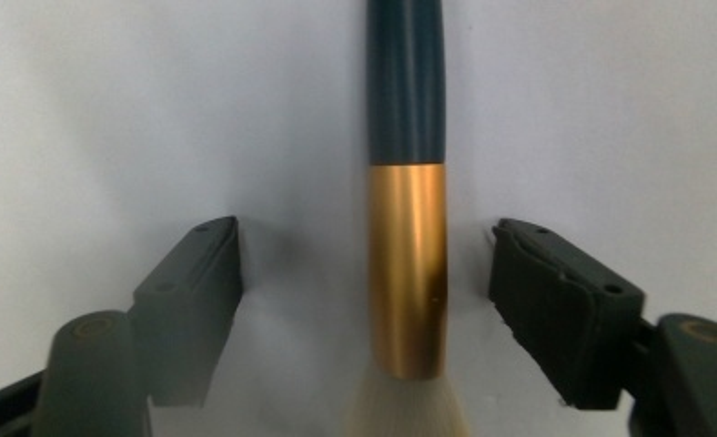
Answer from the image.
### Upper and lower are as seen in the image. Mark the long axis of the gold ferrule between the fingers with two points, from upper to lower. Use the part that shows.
(404, 164) and (412, 378)

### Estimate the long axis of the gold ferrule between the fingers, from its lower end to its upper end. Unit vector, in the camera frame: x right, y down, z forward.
(-0.05, -0.99, -0.13)

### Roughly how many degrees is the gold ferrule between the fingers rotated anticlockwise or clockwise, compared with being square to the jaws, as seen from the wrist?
anticlockwise by 4 degrees

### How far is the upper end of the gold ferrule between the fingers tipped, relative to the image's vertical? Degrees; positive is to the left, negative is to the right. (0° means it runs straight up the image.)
2

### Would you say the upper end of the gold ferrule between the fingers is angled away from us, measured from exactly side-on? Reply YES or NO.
NO

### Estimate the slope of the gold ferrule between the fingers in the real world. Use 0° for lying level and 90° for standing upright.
5 degrees

